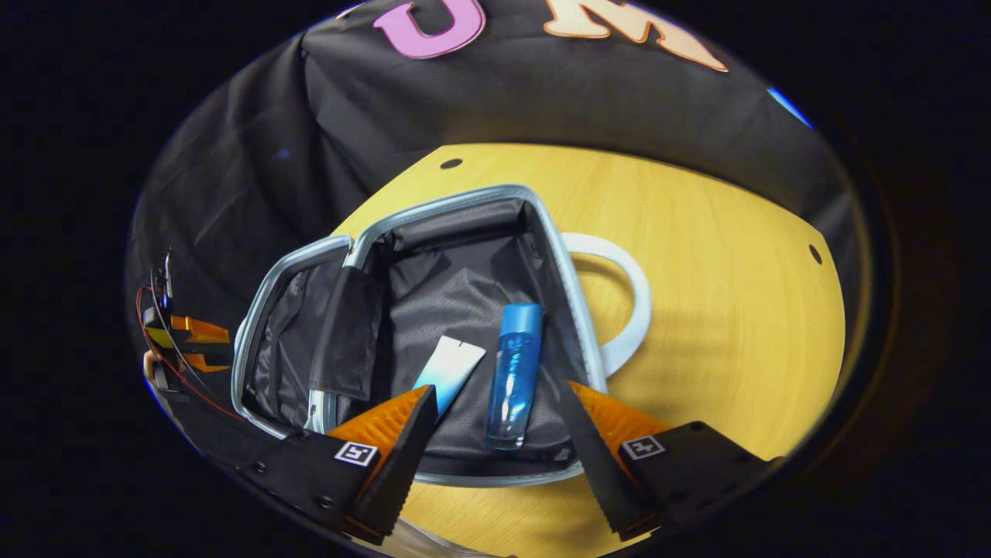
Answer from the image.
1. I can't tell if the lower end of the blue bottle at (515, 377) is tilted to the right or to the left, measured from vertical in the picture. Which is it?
Left
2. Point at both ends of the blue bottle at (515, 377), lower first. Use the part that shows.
(501, 449) and (526, 303)
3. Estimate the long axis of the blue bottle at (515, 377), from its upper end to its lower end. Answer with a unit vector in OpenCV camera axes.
(-0.15, 0.89, -0.43)
